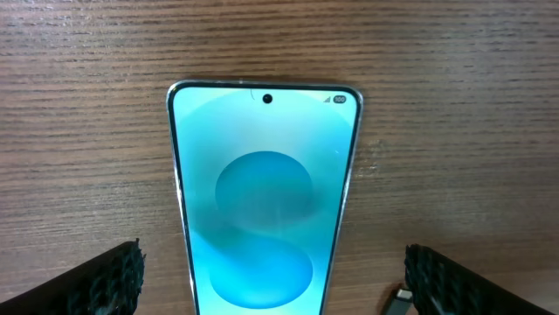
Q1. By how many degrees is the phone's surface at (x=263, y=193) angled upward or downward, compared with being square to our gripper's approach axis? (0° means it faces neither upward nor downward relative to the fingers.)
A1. 0°.

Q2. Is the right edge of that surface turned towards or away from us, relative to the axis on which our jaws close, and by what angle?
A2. 5° away.

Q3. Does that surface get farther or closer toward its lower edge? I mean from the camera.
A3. Farther.

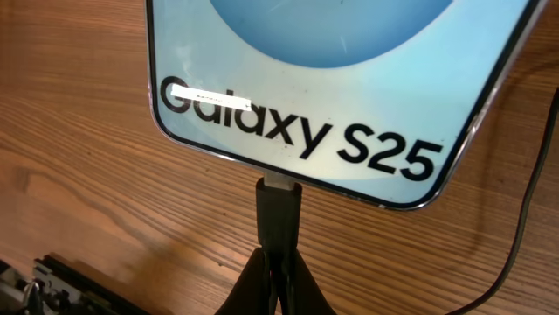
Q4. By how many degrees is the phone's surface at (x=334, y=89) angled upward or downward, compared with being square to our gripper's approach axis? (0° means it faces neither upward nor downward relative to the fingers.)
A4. 3° up.

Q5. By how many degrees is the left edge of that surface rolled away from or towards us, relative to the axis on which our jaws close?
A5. 18° away.

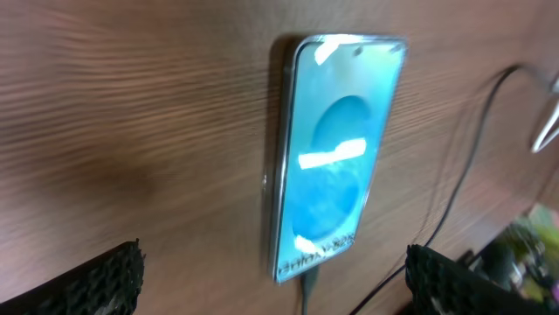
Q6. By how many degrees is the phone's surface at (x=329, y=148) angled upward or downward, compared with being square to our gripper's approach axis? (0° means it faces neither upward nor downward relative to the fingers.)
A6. 5° down.

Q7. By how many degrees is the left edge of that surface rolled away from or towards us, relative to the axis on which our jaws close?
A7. 32° towards.

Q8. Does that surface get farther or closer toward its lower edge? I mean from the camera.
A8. Farther.

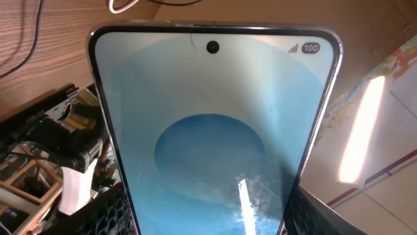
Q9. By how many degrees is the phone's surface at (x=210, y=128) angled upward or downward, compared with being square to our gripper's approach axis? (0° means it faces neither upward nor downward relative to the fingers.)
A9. 0°.

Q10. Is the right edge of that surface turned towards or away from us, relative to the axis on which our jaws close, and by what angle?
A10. 1° towards.

